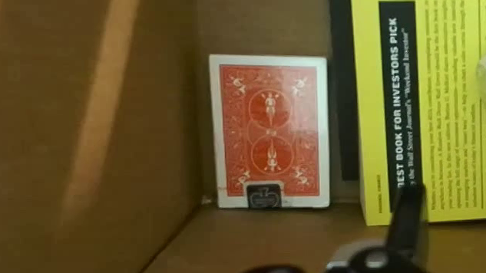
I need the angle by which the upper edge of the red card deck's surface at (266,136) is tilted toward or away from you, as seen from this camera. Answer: 11 degrees toward me
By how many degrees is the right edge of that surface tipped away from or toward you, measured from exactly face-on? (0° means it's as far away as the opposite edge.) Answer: 13 degrees toward me
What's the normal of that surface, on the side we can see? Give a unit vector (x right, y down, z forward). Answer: x=-0.25, y=0.19, z=-0.95
